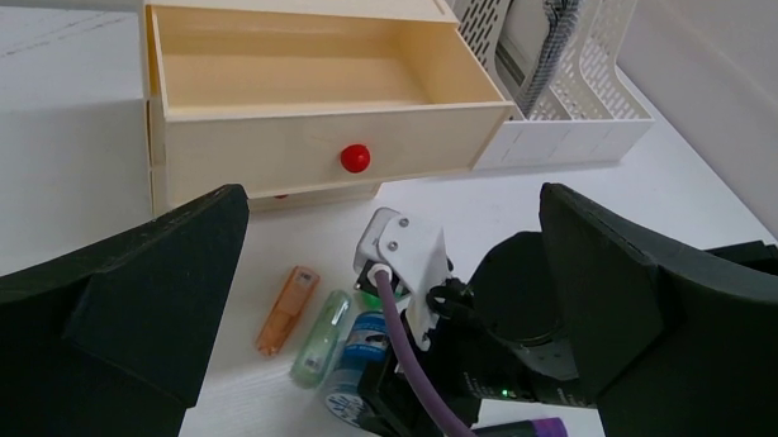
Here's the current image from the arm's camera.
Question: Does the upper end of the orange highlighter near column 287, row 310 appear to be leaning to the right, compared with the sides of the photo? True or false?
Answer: True.

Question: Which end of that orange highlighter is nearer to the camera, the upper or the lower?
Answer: Lower.

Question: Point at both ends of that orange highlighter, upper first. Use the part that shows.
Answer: column 308, row 268 and column 264, row 354

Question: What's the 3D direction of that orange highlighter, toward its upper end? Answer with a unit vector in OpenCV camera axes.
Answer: (0.31, -0.75, 0.58)

